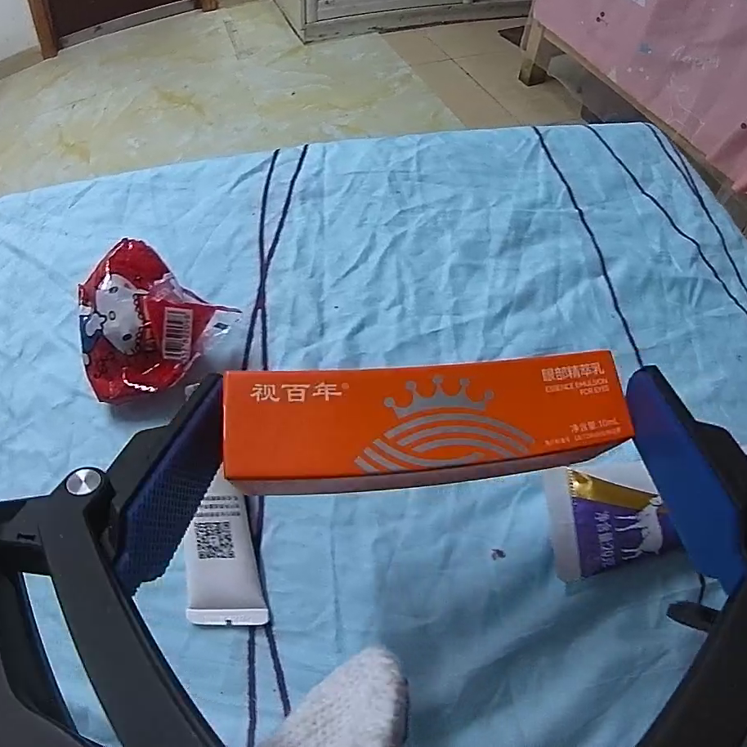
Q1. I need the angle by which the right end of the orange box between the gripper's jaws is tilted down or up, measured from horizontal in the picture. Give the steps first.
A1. Ends: right (627, 397); left (221, 435)
Result: 5° up

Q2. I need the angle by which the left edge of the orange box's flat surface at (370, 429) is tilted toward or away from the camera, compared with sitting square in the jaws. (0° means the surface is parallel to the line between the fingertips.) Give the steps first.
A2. Normal (right, down, forward): [0.08, -0.45, -0.89]
Line between the fingertips: [1.00, 0.02, -0.09]
Result: 9° toward the camera

